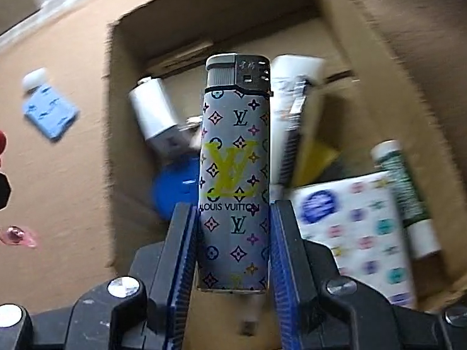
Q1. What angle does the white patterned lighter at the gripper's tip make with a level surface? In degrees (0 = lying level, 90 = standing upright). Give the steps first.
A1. Ends: upper (237,53); lower (235,292)
Axis, lower to upper (right, down, forward): [0.01, -0.98, 0.21]
Up: [-0.31, -0.40, -0.86]
Result: 12°.

